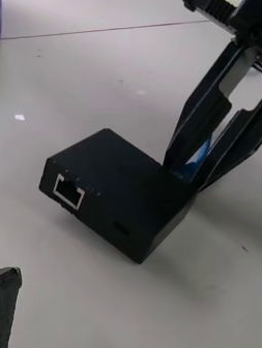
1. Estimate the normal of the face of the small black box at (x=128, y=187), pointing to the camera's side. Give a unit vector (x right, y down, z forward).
(0.33, -0.74, -0.59)
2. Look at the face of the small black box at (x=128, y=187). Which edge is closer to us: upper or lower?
The lower edge.
